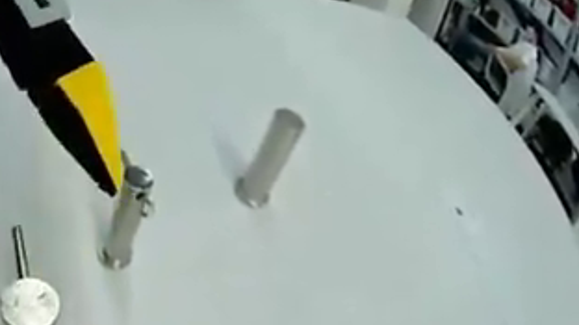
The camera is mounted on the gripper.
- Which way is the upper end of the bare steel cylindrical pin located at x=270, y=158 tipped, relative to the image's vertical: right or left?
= right
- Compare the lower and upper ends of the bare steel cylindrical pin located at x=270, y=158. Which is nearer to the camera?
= upper
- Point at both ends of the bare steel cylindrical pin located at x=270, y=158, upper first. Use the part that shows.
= x=293, y=112 and x=246, y=203
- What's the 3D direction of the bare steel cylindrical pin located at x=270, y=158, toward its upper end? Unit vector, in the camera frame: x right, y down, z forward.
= [0.43, -0.71, -0.56]
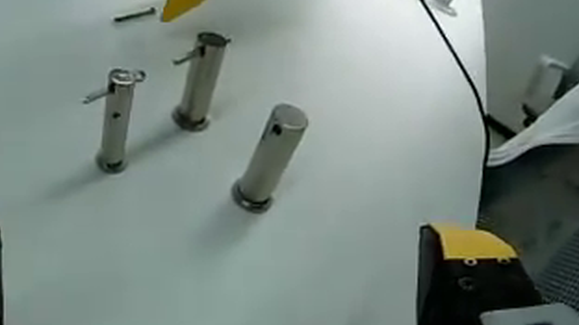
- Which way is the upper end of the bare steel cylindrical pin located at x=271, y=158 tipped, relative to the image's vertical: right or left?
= right
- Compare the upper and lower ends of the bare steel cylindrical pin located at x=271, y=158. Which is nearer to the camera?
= upper
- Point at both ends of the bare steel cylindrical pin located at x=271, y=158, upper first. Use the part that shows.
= x=295, y=106 and x=245, y=208
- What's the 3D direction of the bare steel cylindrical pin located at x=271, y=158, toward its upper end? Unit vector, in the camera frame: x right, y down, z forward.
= [0.35, -0.67, -0.66]
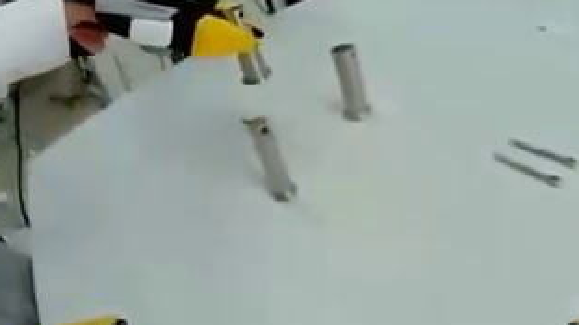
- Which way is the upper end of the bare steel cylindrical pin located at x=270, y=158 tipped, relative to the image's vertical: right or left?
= left
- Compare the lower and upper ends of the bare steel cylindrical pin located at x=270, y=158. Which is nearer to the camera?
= upper
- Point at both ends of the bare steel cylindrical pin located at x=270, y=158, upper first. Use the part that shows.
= x=255, y=116 and x=287, y=200
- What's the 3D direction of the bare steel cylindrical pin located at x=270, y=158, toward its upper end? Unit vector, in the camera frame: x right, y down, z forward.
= [-0.26, -0.76, -0.60]
